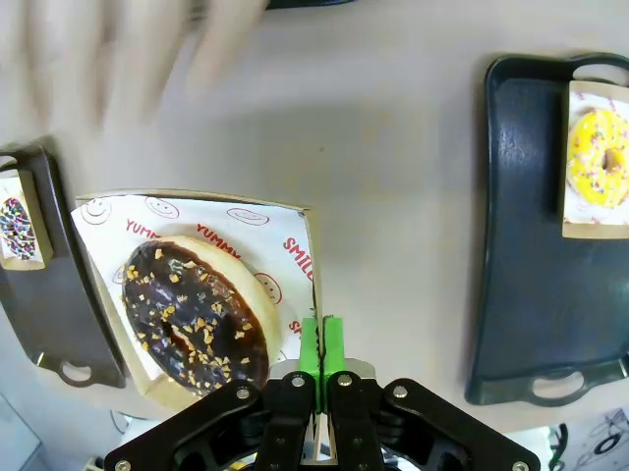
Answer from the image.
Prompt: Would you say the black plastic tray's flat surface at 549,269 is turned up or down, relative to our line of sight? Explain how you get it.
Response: Normal (right, down, forward): (-0.14, 0.35, -0.93)
Result: down

